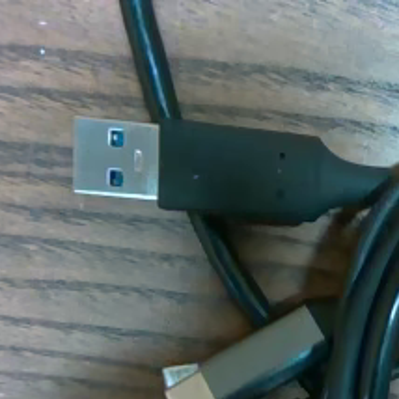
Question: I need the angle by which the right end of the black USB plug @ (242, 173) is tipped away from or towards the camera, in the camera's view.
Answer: towards by 5°

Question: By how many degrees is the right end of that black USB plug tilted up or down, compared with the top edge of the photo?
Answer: down by 5°

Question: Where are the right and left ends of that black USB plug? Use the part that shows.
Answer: (387, 186) and (74, 158)

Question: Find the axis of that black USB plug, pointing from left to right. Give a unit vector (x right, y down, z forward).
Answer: (0.99, 0.04, -0.14)

